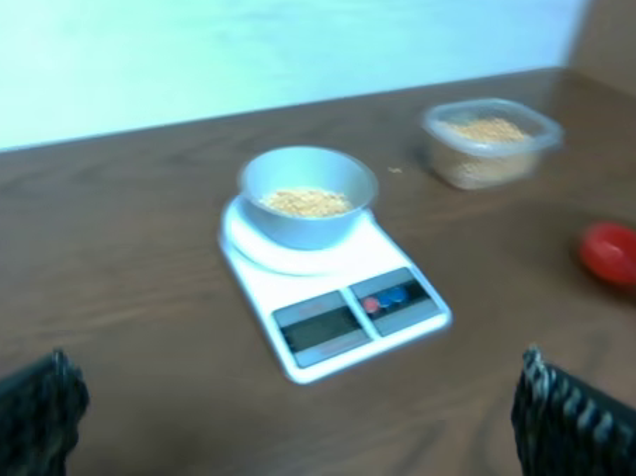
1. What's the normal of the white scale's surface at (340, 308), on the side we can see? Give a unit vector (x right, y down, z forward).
x=0.14, y=-0.70, z=-0.70
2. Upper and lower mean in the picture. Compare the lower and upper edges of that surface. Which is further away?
The upper edge
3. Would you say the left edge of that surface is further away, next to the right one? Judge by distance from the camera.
No
